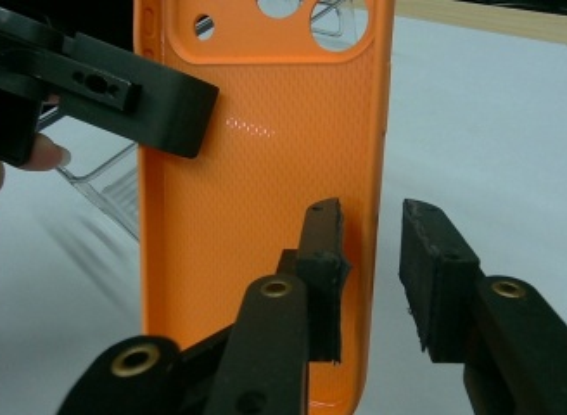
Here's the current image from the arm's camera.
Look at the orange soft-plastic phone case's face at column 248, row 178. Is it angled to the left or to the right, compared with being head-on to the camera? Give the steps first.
Normal (right, down, forward): [-0.31, 0.12, -0.94]
Result: Left.

